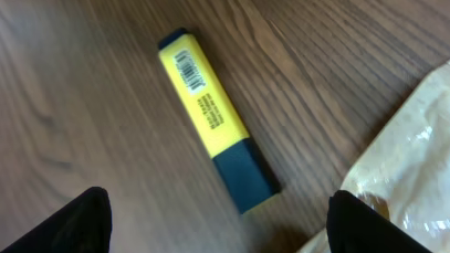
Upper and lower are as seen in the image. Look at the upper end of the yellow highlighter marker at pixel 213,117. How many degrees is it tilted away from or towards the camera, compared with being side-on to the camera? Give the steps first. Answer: Ends: upper 167,34; lower 260,202
Axis, lower to upper (right, down, forward): [-0.47, -0.84, 0.26]
Result: 18 deg away from the camera
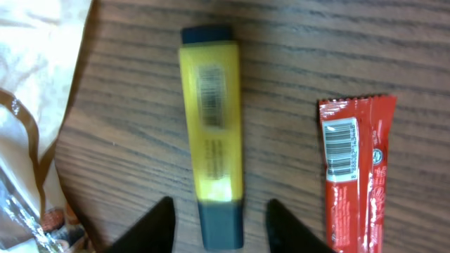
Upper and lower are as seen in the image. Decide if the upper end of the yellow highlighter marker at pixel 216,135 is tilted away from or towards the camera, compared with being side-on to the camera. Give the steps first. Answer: Ends: upper 208,25; lower 224,249
Axis, lower to upper (right, down, forward): [-0.06, -0.94, -0.34]
Result: towards the camera
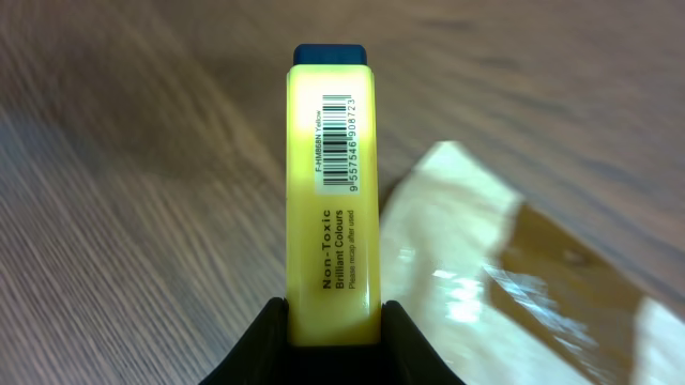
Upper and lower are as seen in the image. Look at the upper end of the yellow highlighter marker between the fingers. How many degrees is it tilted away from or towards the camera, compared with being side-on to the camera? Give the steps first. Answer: Ends: upper 329,45; lower 334,345
Axis, lower to upper (right, down, forward): [-0.02, -0.98, 0.19]
Result: 13 deg away from the camera
